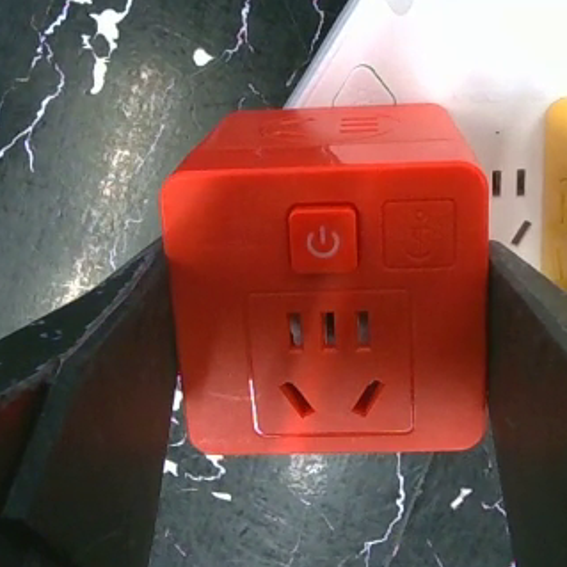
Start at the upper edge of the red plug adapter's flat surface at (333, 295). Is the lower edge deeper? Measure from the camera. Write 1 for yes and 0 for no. 1
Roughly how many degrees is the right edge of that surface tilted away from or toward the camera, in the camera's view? Toward the camera by 1°
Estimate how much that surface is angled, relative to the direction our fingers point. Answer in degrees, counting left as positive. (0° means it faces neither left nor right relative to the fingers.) 1
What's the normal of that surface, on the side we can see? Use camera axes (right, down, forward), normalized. [-0.09, 0.41, -0.91]
